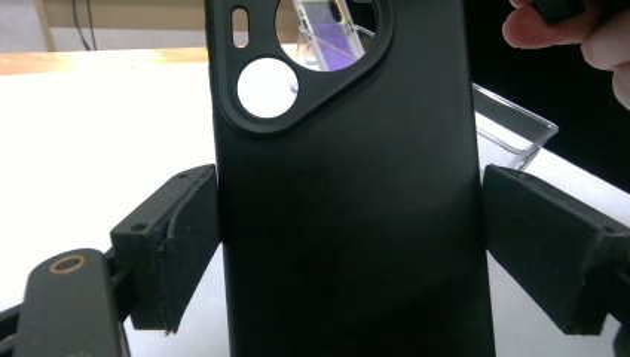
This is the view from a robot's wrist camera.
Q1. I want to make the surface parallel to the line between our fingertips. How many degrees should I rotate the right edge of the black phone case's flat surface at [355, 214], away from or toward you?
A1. turn it 2° away from me

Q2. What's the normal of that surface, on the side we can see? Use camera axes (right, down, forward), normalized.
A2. (-0.03, -0.10, -0.99)

